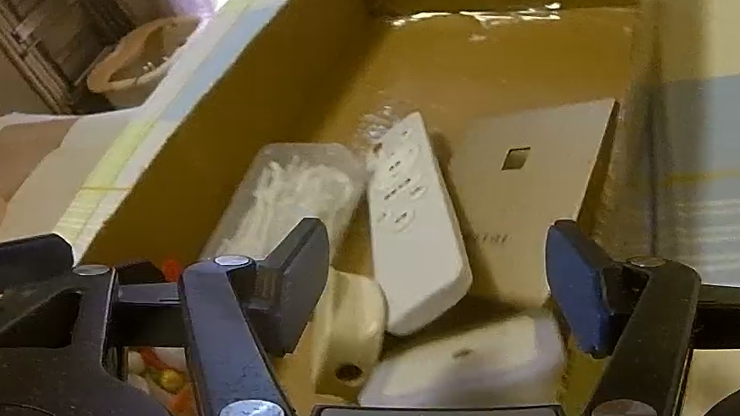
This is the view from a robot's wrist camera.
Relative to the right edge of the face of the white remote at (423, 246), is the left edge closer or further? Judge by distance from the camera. further
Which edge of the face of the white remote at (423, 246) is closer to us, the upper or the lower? the lower edge
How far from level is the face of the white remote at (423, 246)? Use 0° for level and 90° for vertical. 19 deg
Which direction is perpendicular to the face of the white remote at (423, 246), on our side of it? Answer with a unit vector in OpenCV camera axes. (-0.64, -0.61, -0.47)
